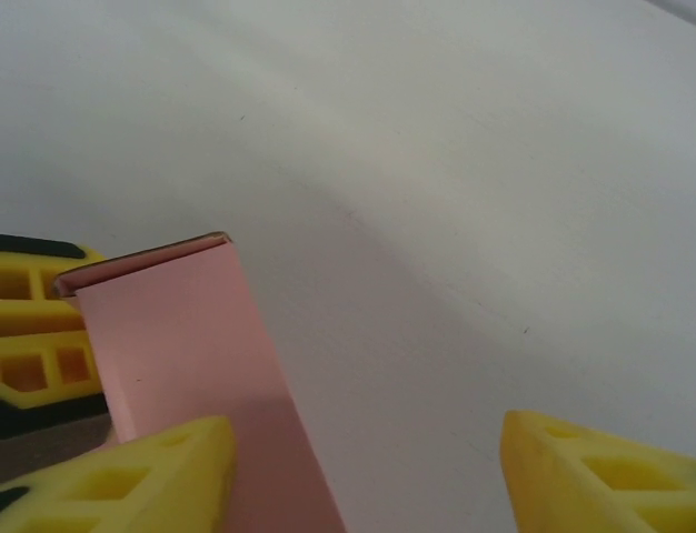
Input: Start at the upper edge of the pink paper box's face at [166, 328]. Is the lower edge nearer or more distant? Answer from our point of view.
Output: Nearer
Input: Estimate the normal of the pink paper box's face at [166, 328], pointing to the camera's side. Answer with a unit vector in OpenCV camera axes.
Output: [0.18, -0.29, -0.94]
